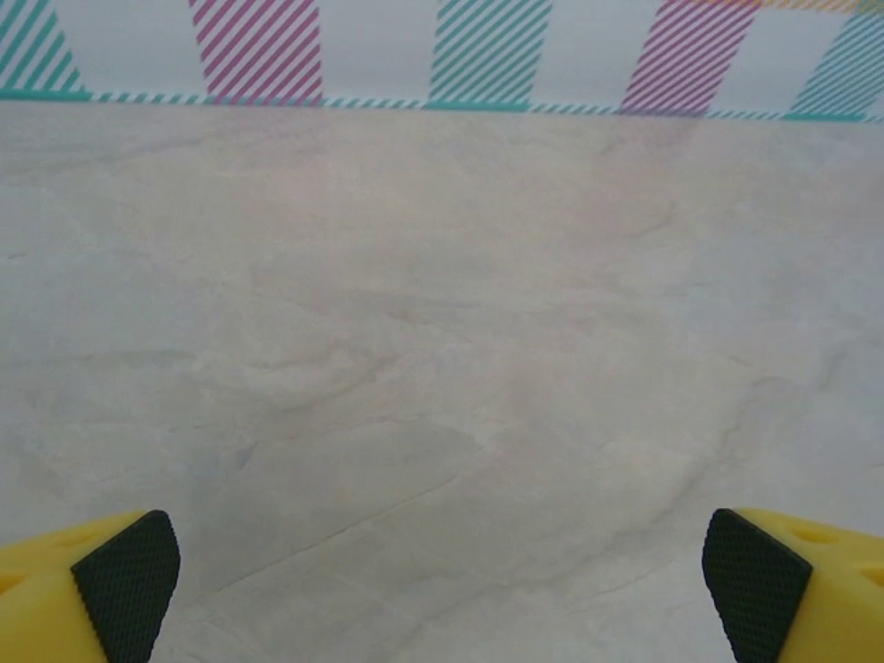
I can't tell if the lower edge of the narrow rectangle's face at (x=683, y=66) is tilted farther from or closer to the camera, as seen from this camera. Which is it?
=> Farther.
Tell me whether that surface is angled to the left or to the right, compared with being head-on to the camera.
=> Right.
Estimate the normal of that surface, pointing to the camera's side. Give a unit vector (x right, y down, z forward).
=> [0.17, 0.76, -0.63]
